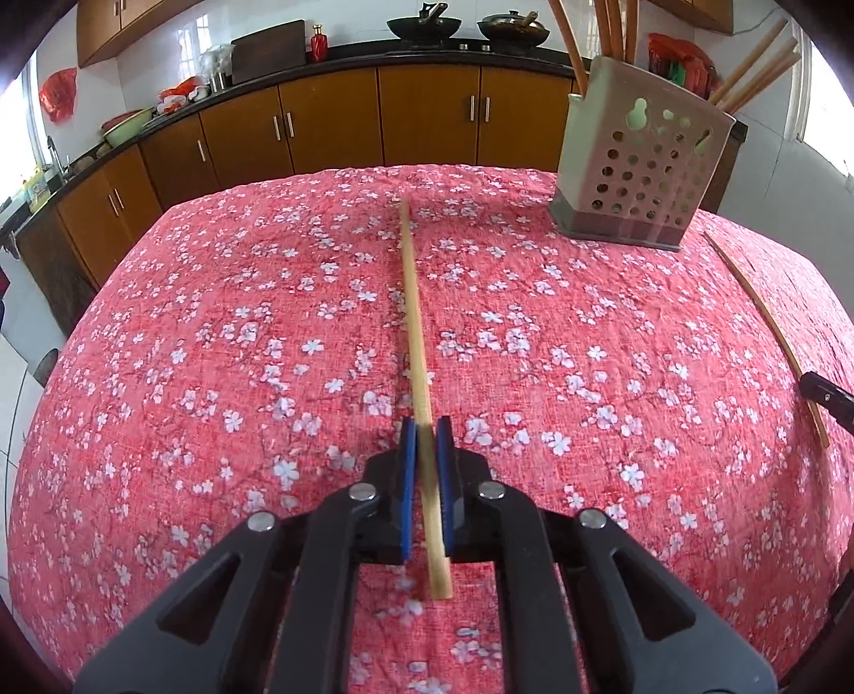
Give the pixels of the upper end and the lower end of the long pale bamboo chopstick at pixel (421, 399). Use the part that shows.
(403, 197) and (441, 599)
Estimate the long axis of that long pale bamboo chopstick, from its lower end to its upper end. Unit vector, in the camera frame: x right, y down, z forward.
(-0.09, -0.76, 0.64)
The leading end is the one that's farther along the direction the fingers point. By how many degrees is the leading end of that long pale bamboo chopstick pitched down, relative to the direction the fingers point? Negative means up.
-35
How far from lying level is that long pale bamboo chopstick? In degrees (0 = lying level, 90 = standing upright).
2 degrees
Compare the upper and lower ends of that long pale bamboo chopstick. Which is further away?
upper
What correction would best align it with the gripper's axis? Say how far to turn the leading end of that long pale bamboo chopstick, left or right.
turn it right by 6 degrees
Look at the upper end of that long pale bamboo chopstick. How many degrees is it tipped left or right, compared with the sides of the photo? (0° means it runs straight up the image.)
left by 5 degrees
